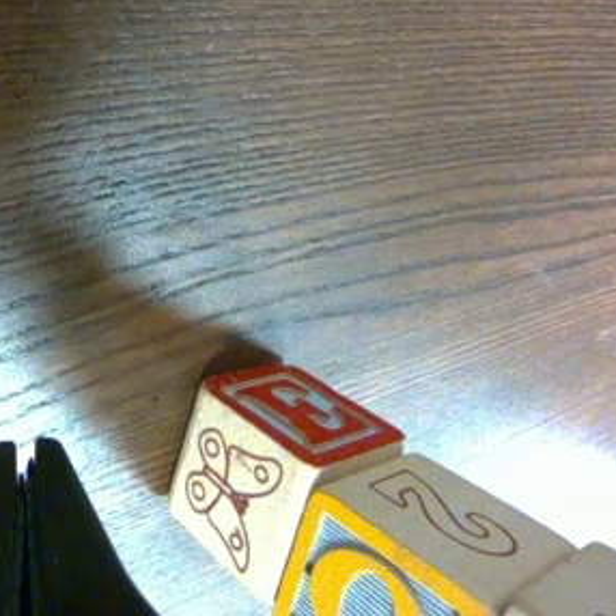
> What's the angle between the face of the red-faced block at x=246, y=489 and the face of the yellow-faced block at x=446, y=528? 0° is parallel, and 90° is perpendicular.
86 degrees
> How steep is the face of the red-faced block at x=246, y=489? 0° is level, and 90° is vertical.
90 degrees
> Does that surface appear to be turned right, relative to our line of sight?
no
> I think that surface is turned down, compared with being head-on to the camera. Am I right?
yes
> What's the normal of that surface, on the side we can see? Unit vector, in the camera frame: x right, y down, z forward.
[-0.60, 0.10, -0.79]
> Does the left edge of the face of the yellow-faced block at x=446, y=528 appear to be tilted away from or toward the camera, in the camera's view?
toward
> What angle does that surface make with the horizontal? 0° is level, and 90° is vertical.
88 degrees
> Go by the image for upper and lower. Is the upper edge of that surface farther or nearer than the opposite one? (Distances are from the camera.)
farther
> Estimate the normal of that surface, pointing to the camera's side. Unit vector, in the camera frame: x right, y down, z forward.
[0.21, -0.91, -0.36]
